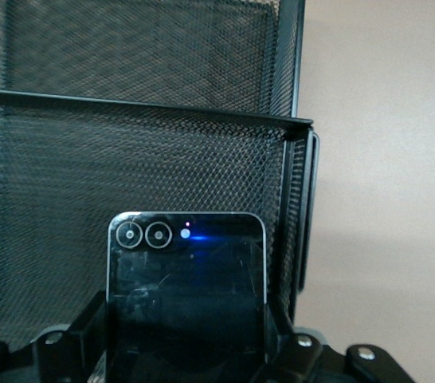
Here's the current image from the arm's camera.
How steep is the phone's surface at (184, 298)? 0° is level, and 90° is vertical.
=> 10°.
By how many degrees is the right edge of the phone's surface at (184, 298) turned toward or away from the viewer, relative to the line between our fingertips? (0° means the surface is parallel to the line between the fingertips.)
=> 1° away from the viewer.
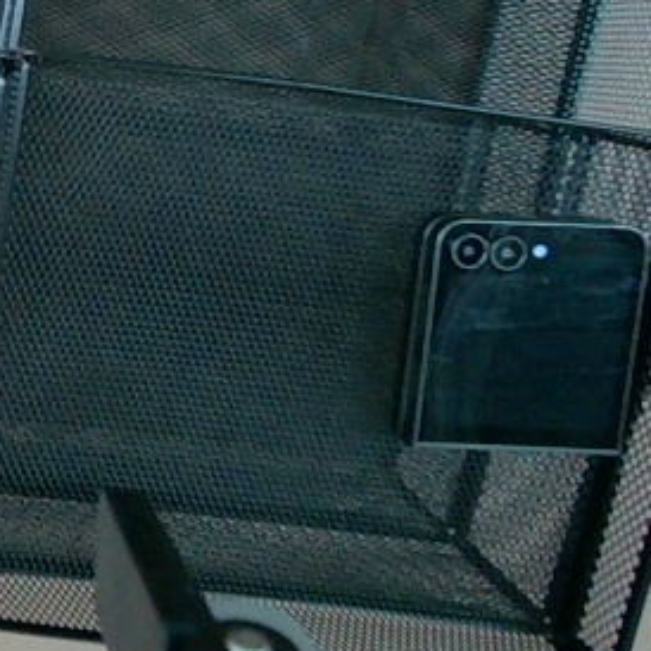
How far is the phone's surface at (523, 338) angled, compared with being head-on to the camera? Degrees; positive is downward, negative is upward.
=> 20
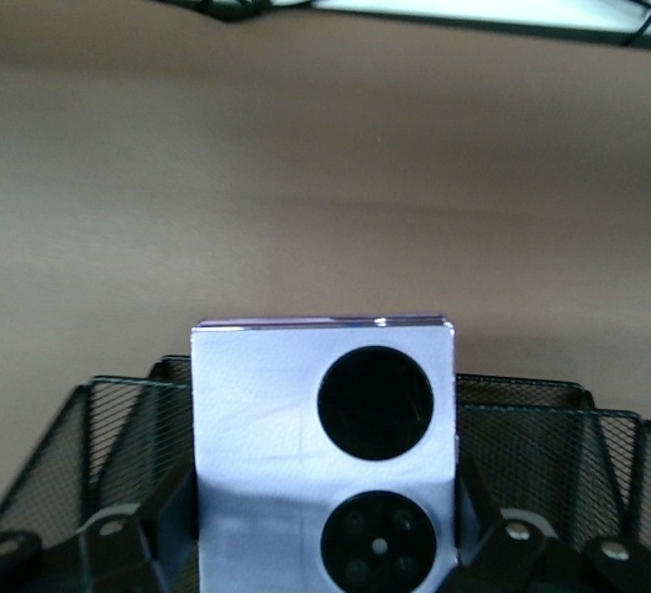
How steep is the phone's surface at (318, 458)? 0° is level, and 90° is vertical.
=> 3°.
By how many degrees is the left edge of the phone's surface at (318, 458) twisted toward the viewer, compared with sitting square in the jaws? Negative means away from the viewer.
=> -4
